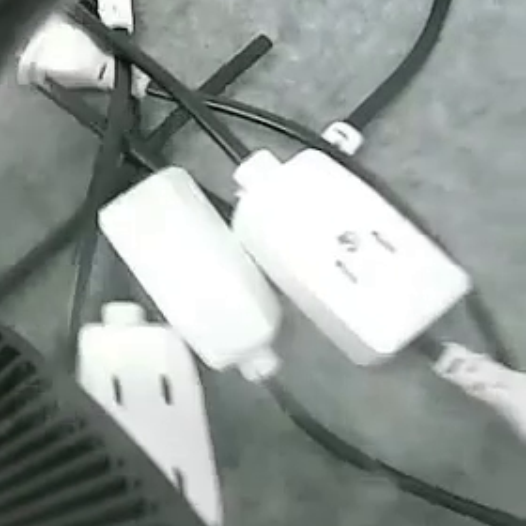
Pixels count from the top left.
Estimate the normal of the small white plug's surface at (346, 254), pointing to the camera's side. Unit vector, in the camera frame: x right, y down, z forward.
x=0.10, y=-0.34, z=-0.93
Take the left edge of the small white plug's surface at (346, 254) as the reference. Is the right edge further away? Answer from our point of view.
yes
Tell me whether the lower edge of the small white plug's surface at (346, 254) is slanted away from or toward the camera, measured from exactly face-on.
toward
